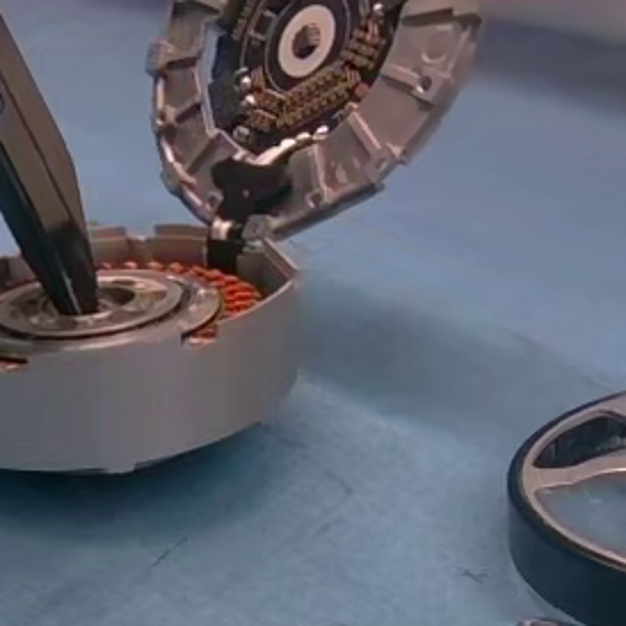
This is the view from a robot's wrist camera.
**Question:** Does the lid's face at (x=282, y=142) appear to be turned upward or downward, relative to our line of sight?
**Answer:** upward

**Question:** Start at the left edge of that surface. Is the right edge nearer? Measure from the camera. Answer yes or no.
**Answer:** yes

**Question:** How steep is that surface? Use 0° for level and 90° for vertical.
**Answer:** 63 deg

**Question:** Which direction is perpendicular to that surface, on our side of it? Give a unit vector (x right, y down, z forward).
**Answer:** [-0.29, -0.08, -0.95]

